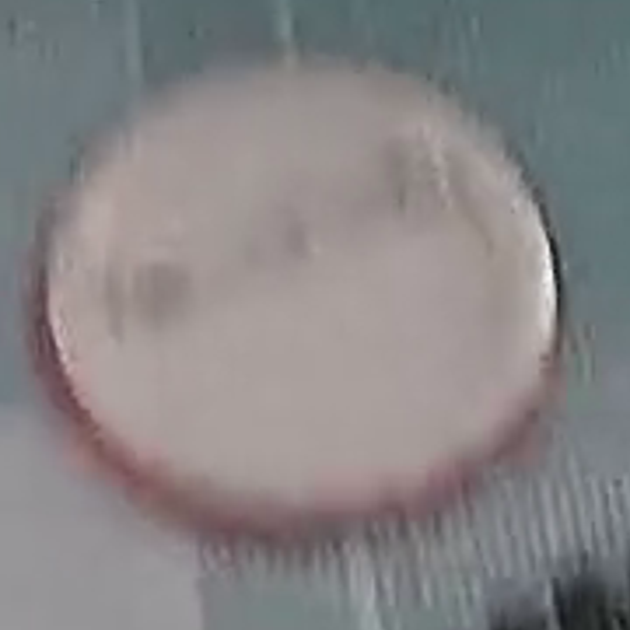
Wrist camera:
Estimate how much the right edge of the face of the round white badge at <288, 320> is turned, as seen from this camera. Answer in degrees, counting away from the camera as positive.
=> 2
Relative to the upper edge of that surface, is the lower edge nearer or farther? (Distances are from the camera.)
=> nearer
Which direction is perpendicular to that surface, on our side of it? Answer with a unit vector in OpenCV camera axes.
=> [0.05, -0.48, -0.88]
